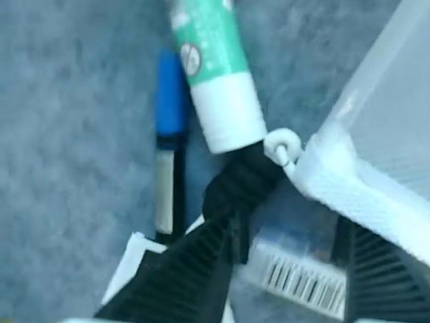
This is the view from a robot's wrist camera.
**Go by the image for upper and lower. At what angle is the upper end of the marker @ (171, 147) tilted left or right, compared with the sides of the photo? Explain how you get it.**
Ends: upper (173, 51); lower (169, 244)
Result: 1° right

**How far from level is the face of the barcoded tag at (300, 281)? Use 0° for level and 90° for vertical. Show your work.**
Normal (right, down, forward): x=-0.31, y=0.13, z=-0.94
Up: x=-0.34, y=0.20, z=-0.92
Result: 5°

